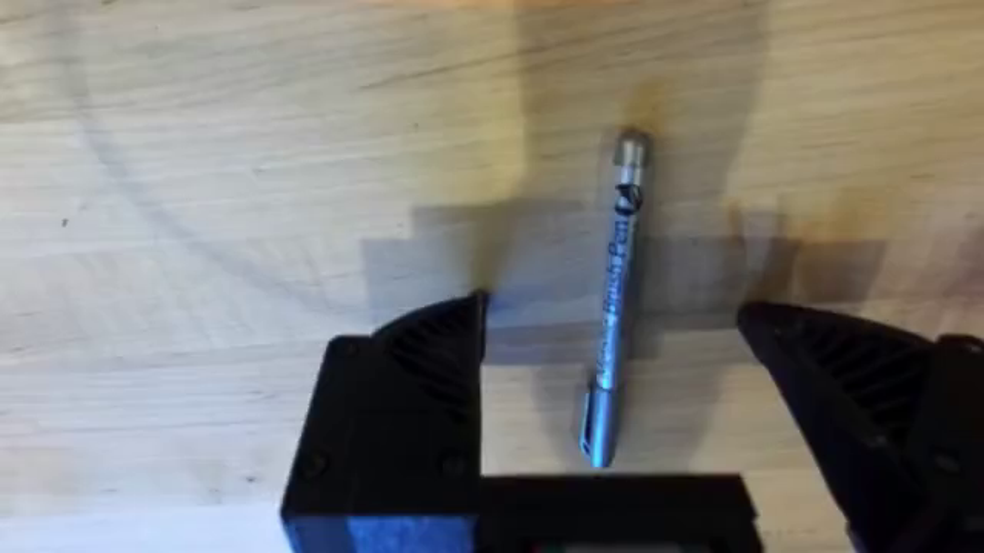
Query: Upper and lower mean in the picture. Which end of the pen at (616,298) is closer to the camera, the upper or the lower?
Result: Upper.
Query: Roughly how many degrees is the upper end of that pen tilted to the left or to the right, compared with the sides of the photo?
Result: 7 degrees right.
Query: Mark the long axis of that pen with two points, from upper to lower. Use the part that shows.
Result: (637,130) and (594,467)
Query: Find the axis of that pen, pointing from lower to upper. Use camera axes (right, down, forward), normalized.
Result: (-0.01, -0.85, -0.53)
